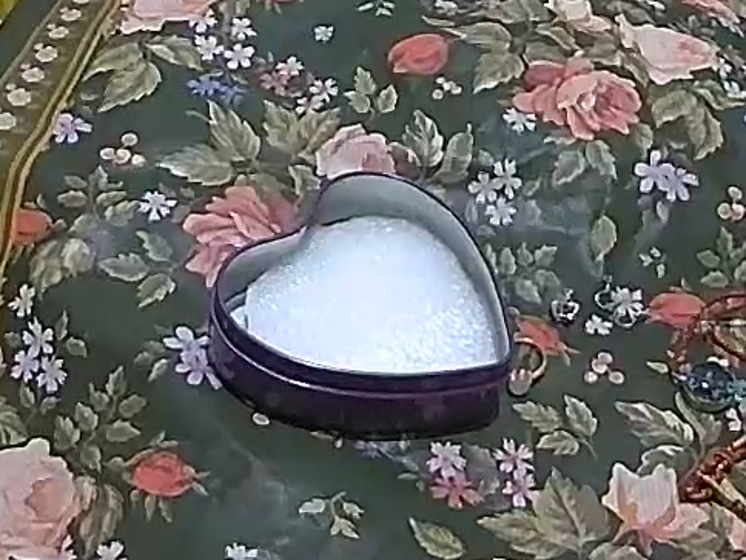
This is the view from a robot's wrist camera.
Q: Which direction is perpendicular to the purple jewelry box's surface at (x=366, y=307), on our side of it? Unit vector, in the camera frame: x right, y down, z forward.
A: [0.04, -0.67, -0.74]
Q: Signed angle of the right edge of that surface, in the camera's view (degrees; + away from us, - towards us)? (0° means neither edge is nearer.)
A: 2
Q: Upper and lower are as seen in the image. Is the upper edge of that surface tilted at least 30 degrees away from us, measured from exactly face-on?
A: yes
